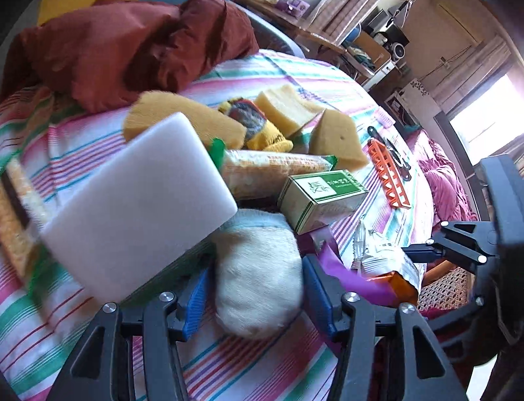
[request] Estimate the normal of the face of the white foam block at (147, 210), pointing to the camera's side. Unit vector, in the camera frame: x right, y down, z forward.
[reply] [0.49, 0.19, -0.85]
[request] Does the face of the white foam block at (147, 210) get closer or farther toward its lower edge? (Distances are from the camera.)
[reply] farther
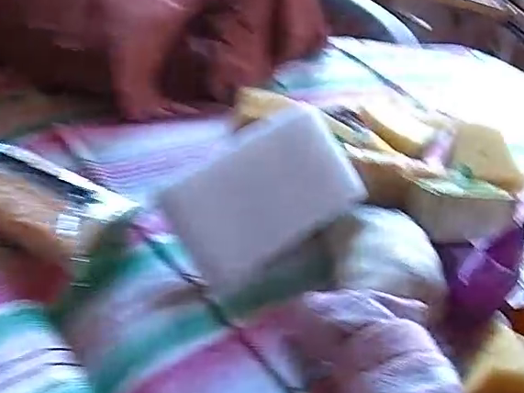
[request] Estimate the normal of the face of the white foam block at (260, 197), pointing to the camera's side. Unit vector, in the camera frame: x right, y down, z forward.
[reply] [0.34, -0.16, -0.92]
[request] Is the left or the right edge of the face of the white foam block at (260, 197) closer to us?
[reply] left
